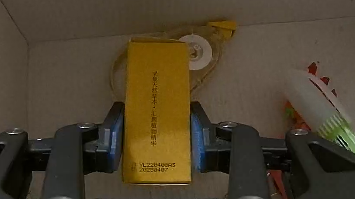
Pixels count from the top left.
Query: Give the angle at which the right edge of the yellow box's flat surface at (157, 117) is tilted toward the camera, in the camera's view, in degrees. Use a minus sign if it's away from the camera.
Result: -2
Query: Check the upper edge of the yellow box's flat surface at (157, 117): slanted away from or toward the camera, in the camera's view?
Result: Away
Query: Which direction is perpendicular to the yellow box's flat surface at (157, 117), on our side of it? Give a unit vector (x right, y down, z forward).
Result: x=0.09, y=-0.37, z=-0.92
